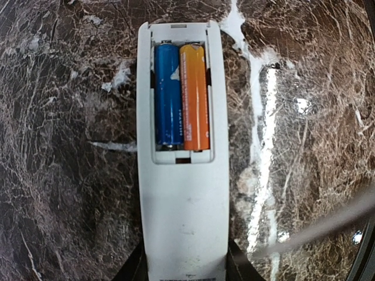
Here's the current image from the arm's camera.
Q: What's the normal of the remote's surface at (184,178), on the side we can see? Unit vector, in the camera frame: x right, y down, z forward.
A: (0.02, -0.04, -1.00)
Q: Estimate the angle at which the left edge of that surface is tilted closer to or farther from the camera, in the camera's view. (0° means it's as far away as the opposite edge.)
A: 0°.
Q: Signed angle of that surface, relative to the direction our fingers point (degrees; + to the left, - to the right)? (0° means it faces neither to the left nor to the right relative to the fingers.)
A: -1
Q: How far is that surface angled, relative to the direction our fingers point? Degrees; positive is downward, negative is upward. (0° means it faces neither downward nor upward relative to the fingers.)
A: -26
